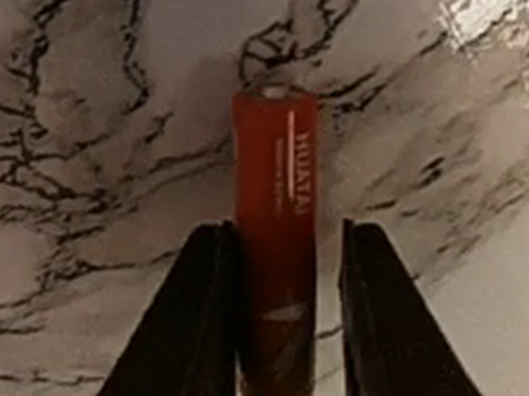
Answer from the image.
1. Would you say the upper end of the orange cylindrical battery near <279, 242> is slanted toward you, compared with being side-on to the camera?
Yes
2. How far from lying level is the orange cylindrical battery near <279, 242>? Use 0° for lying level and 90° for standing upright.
13°
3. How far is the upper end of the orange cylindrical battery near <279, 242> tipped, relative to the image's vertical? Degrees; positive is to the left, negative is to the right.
2
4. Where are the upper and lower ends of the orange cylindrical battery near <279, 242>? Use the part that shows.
<274, 88> and <284, 395>
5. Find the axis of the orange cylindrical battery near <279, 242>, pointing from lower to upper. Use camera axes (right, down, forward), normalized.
(-0.03, -0.92, -0.40)
